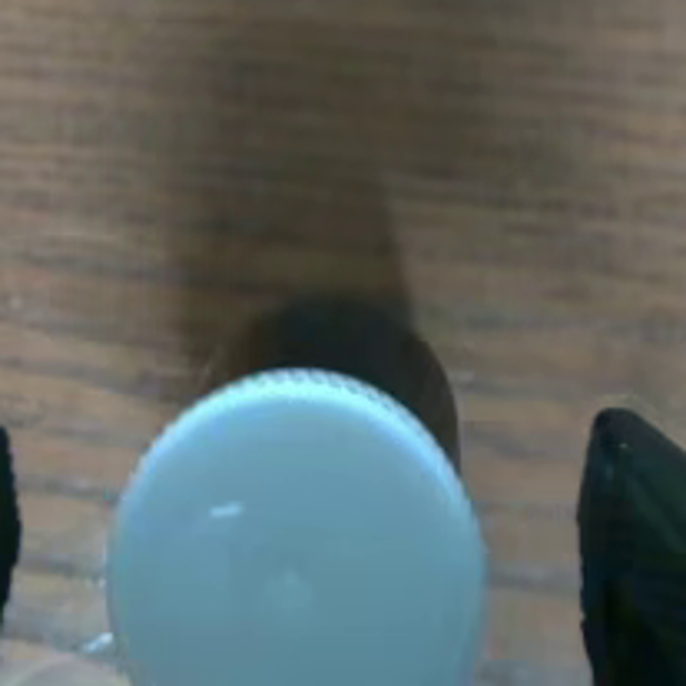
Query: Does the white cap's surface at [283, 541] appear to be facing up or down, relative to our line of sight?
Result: Down.
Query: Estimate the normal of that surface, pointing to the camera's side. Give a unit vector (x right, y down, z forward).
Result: [0.04, 0.10, -0.99]
